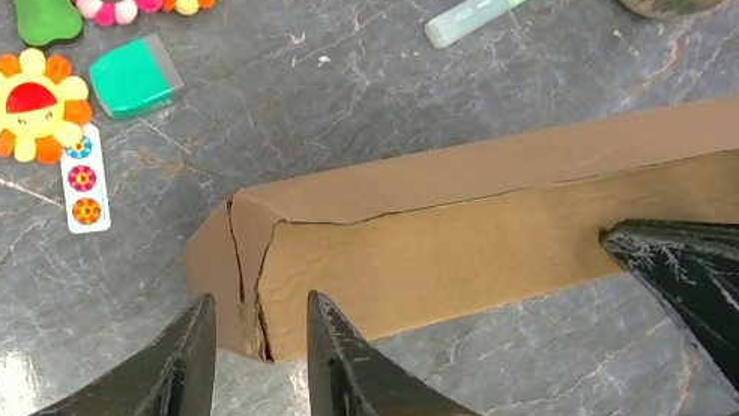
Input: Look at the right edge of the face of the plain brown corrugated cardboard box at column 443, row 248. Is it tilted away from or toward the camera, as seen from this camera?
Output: Away
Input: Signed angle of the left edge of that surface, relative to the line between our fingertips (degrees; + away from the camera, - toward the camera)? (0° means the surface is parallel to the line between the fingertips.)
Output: -14
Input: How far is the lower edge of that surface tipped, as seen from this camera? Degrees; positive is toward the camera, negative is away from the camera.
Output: 4
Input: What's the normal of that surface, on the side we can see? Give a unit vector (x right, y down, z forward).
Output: x=0.41, y=-0.13, z=-0.90
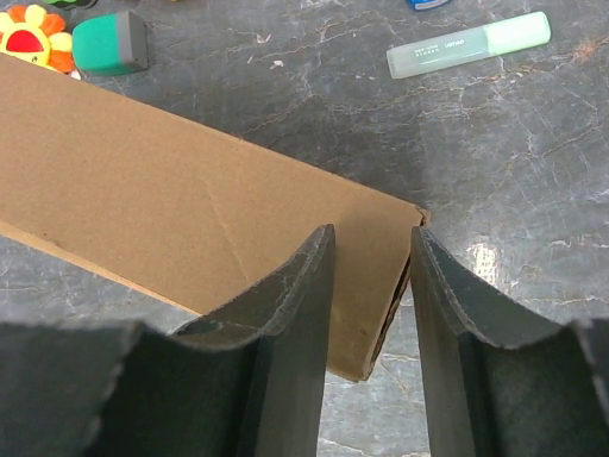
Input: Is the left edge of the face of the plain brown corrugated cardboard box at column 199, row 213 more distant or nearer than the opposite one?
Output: More distant
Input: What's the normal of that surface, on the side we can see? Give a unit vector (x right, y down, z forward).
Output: x=-0.14, y=-0.30, z=-0.94
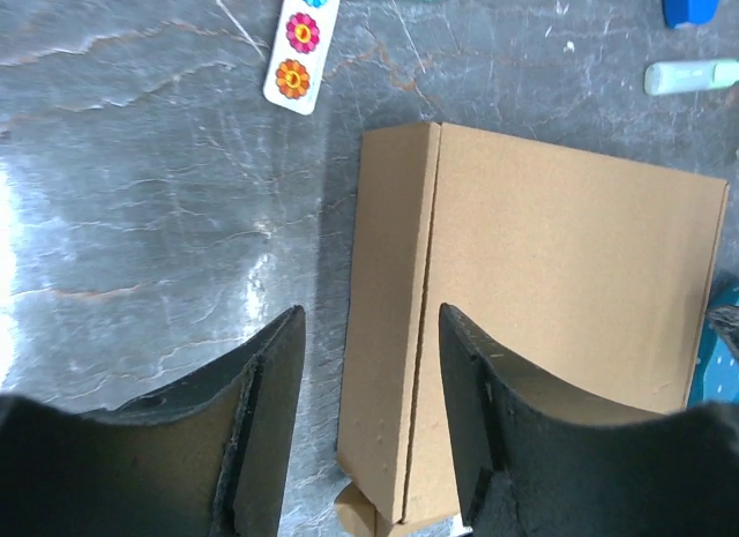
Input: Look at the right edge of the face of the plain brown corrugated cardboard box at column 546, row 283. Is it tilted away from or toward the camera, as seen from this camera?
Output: Away
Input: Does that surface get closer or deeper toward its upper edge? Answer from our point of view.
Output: Closer
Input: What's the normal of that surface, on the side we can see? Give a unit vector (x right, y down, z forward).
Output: x=0.49, y=0.18, z=-0.86
